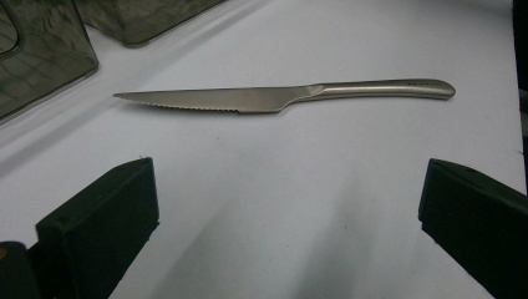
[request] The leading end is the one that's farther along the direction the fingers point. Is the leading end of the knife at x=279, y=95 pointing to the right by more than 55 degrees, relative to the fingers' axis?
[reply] Yes.
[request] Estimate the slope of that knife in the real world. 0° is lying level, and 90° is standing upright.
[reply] 0 degrees.
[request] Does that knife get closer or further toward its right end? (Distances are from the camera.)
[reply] Further.
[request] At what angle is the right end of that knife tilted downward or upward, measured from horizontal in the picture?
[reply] Up by 3 degrees.
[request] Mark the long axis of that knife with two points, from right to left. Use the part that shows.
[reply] x=455, y=85 and x=115, y=105
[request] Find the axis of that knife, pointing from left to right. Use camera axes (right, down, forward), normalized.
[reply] x=0.97, y=-0.10, z=0.24
